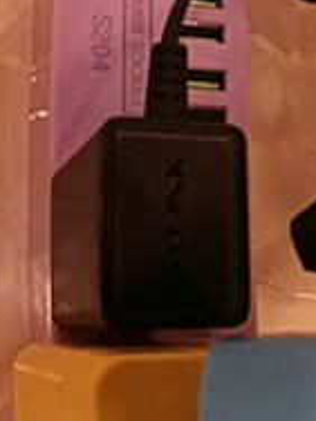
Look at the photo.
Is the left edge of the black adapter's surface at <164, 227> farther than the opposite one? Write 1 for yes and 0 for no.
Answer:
0
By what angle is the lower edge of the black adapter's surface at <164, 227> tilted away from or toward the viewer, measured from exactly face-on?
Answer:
7° toward the viewer
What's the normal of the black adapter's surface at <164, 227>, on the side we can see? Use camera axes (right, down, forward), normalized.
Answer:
x=0.21, y=-0.14, z=-0.97
